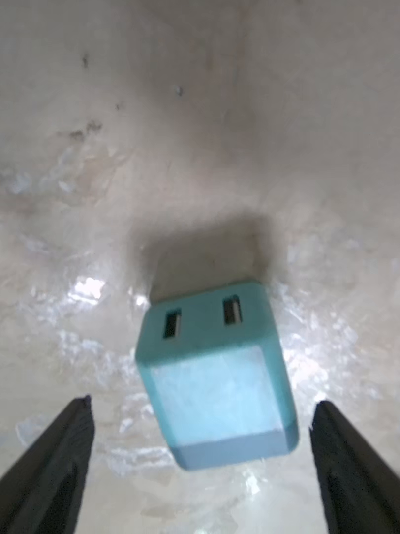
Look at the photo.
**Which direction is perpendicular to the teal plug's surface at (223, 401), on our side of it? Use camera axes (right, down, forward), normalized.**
x=-0.07, y=0.42, z=-0.91

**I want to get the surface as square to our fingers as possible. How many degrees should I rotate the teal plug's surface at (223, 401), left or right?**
Turn it right by 3 degrees

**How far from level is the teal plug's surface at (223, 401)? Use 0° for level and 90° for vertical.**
7 degrees

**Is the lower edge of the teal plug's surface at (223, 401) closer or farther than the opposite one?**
Farther

